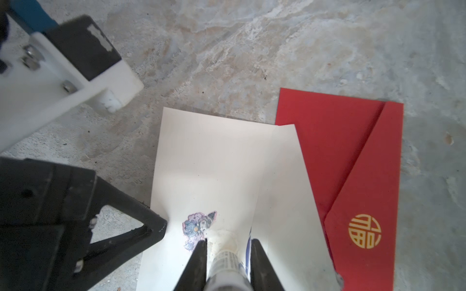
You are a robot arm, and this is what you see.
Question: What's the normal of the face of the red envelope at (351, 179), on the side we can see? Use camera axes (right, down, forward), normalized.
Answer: x=-0.01, y=-0.23, z=-0.97

